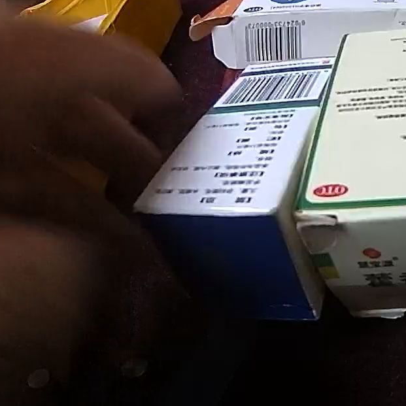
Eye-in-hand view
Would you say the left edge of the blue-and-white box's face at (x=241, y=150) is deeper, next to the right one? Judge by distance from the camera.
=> yes
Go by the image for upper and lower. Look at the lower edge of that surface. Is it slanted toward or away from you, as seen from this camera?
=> toward me
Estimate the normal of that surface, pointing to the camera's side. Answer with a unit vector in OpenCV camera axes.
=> [-0.38, -0.71, -0.59]
